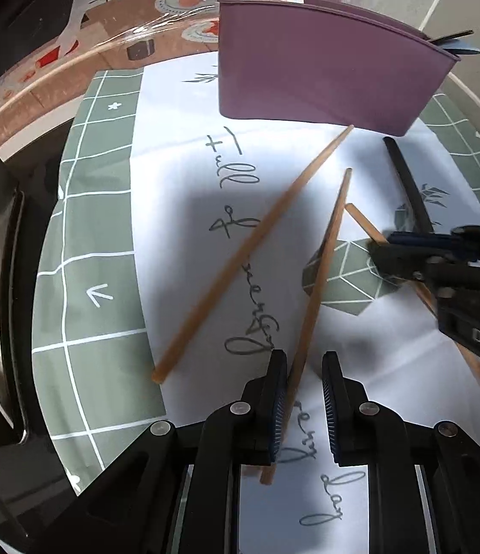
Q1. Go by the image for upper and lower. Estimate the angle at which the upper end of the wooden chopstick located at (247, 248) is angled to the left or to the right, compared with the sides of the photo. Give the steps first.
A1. Ends: upper (352, 125); lower (156, 382)
Result: 37° to the right.

